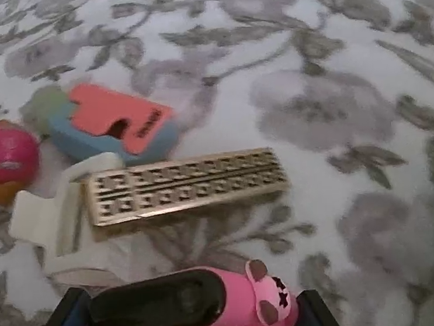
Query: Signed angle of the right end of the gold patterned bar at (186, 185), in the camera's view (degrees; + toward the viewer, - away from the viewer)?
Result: -24
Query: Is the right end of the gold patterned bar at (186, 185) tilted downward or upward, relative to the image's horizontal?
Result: Upward
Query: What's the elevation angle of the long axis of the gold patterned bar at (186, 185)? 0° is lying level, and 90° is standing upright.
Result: 27°
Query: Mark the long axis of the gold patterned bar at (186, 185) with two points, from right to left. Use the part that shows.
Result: (285, 167) and (87, 203)
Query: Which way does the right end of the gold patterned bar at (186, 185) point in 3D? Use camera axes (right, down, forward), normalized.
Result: [0.87, -0.14, 0.46]
